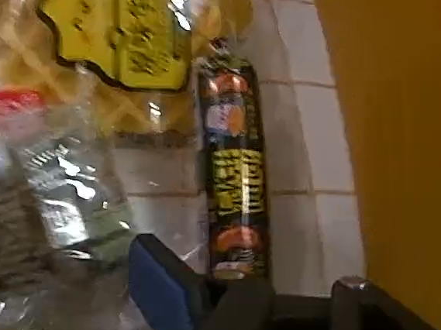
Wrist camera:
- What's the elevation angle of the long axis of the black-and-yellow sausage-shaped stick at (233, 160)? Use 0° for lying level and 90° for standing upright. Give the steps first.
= Ends: upper (219, 41); lower (240, 279)
Axis, lower to upper (right, down, forward): x=-0.08, y=-0.93, z=0.37
Up: x=0.19, y=-0.50, z=-0.84
Result: 8°
